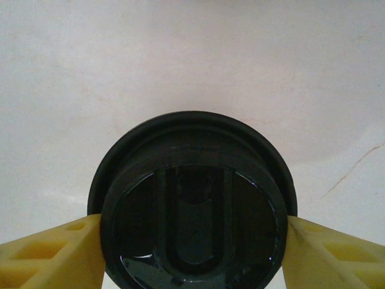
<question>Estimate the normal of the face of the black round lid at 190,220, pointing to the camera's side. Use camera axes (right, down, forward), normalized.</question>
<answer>x=0.01, y=0.15, z=-0.99</answer>
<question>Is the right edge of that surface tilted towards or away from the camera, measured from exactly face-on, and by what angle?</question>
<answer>0 degrees</answer>
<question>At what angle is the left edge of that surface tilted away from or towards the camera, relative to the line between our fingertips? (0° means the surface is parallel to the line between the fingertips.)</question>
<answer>1 degree towards</answer>
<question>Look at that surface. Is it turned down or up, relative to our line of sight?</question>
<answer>down</answer>
